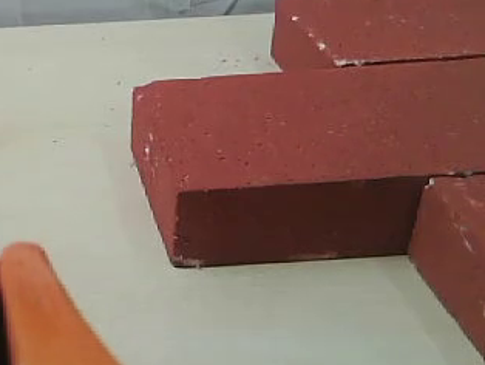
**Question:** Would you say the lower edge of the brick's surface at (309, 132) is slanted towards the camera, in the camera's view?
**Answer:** Yes.

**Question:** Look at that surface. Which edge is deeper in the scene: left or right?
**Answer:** Right.

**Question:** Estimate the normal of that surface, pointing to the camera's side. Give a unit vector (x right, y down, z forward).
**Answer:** (0.10, -0.82, -0.56)

